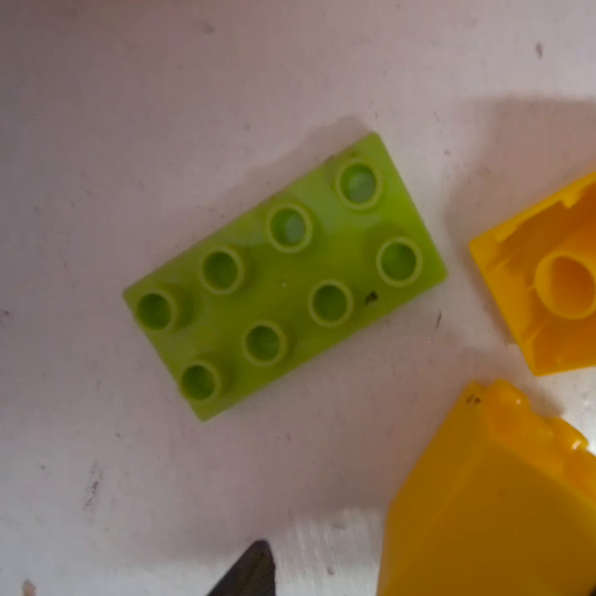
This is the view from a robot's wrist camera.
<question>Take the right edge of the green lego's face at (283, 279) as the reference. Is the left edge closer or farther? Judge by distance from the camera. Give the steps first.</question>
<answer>Normal (right, down, forward): (-0.26, 0.11, -0.96)
Result: Farther</answer>
